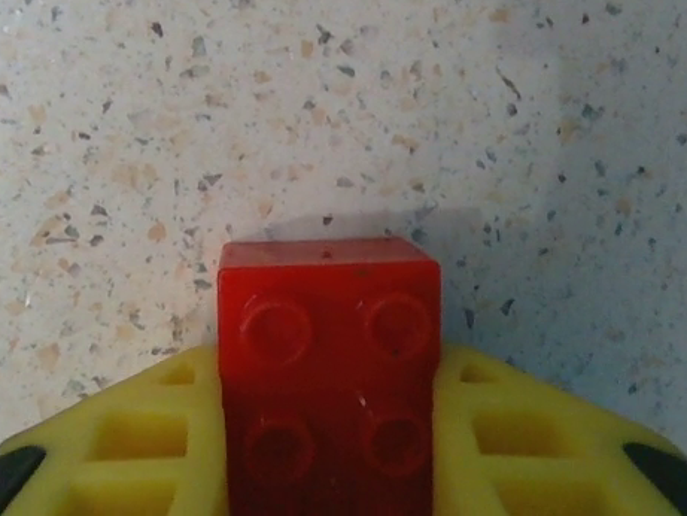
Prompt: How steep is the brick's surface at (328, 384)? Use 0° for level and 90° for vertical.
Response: 6°.

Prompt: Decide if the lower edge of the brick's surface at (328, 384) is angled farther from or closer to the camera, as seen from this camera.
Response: Farther.

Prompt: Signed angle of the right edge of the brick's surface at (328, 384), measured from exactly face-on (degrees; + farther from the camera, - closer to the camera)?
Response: 7

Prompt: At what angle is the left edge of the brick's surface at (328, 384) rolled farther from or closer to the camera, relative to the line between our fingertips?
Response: 7° closer.

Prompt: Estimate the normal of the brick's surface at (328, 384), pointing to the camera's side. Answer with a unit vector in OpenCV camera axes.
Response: x=0.14, y=0.15, z=-0.98

